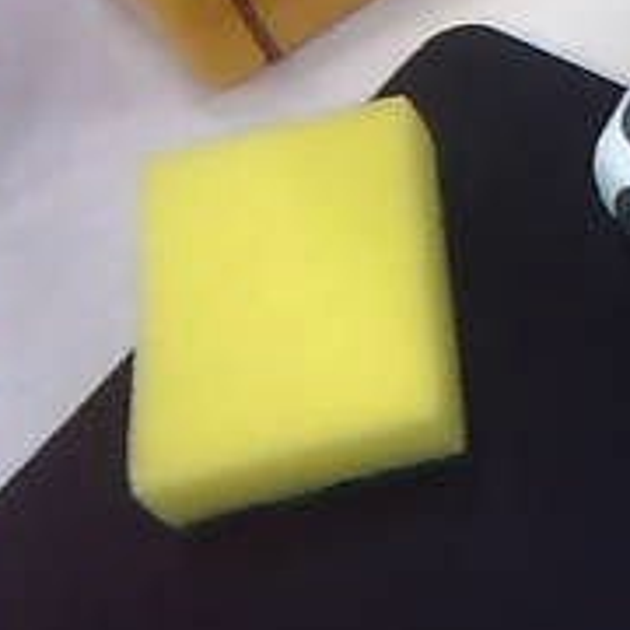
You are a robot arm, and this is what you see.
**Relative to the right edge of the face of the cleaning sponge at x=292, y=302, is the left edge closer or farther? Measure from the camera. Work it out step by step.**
Normal (right, down, forward): [-0.31, -0.46, -0.83]
Result: Farther.

